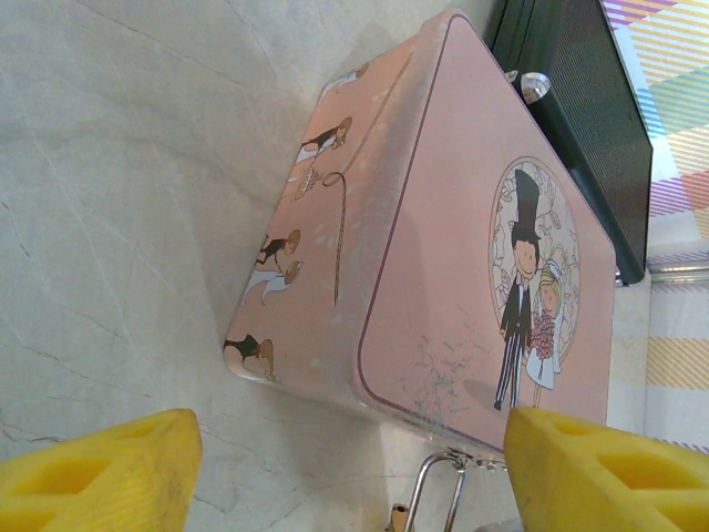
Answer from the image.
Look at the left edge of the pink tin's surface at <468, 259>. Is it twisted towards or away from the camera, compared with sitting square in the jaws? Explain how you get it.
Normal (right, down, forward): (0.70, -0.07, -0.71)
Line between the fingertips: (1.00, -0.01, 0.01)
Result: towards
